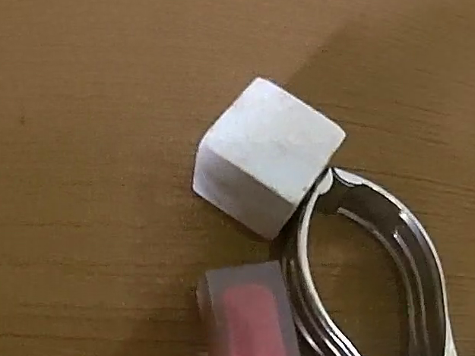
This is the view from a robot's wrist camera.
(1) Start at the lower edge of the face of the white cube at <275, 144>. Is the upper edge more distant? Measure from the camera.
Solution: Yep.
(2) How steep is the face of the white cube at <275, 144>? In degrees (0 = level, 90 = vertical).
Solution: 4°.
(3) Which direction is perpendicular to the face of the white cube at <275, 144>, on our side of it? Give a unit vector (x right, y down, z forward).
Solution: (0.14, -0.42, -0.89)
